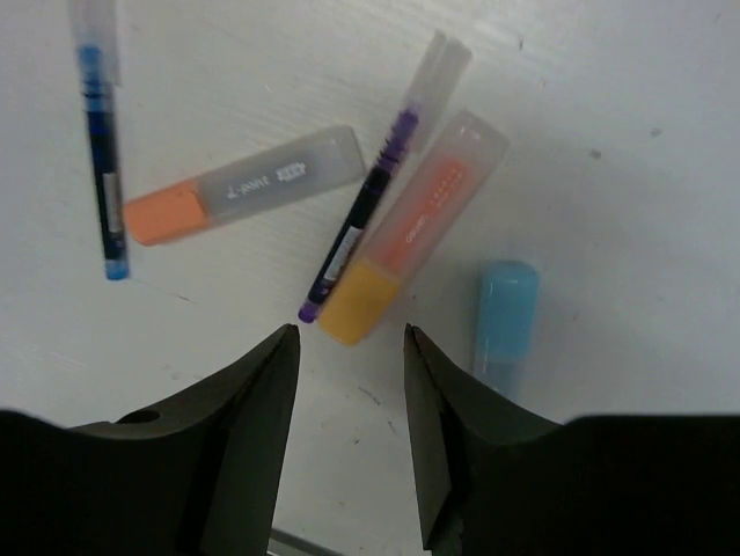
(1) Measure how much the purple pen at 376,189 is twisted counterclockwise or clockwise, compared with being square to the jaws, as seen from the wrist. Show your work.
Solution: Ends: upper 458,41; lower 303,320
Axis, lower to upper (right, down, forward): (0.48, -0.79, -0.39)
Fingers: (0.01, -0.77, 0.64)
Result: 30° clockwise
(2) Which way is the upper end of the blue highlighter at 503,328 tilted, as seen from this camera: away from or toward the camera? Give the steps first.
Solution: Ends: upper 514,261; lower 492,395
Axis, lower to upper (right, down, forward): (0.01, -0.90, -0.43)
Result: Toward
